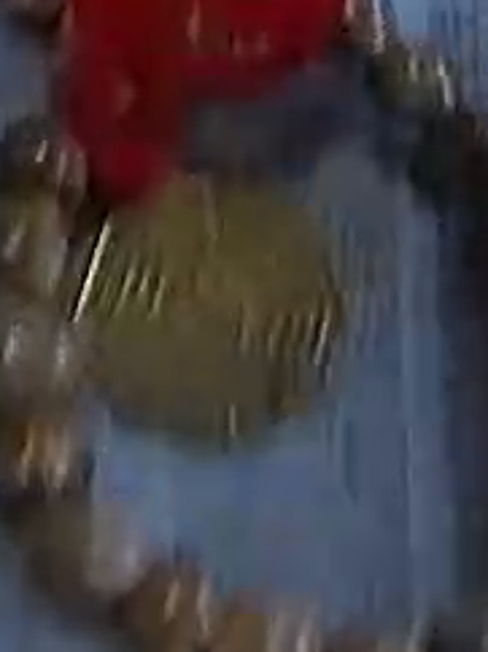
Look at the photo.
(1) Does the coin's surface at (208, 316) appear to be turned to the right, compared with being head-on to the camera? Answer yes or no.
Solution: Yes
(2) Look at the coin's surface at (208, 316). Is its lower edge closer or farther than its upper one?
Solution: Closer
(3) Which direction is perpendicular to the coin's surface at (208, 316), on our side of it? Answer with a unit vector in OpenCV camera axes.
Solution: (0.27, -0.19, -0.94)
